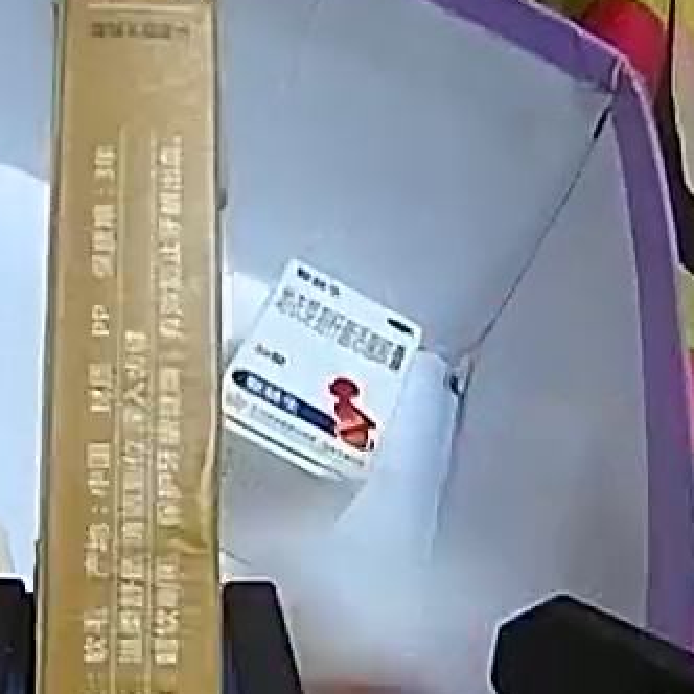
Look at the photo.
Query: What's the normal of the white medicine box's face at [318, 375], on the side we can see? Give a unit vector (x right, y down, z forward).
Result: x=0.40, y=-0.65, z=-0.65
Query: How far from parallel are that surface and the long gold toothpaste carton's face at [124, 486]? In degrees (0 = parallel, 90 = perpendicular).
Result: 31 degrees
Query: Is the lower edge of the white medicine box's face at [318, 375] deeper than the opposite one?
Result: No
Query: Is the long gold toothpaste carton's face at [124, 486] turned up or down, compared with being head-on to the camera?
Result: Up
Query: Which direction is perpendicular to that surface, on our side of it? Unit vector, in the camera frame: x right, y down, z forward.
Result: x=0.19, y=-0.25, z=-0.95
